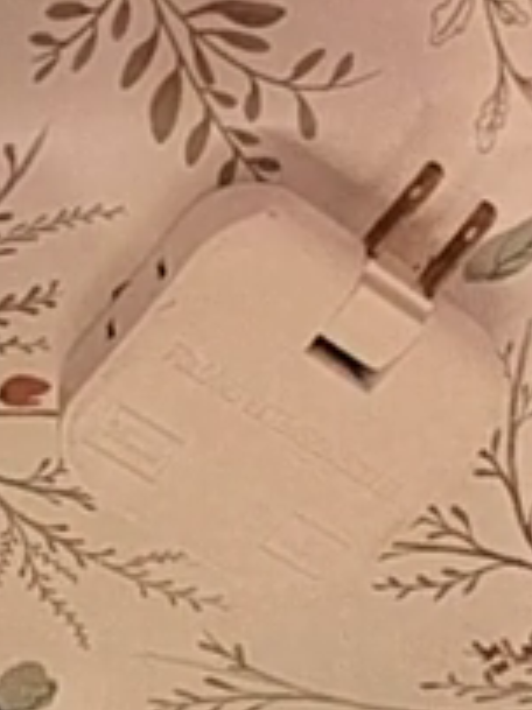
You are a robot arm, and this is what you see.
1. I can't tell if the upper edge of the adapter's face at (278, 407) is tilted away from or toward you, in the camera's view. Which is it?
Toward
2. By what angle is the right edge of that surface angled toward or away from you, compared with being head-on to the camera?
13° away
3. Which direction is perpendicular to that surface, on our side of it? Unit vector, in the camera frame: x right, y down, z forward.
x=0.18, y=0.47, z=-0.86
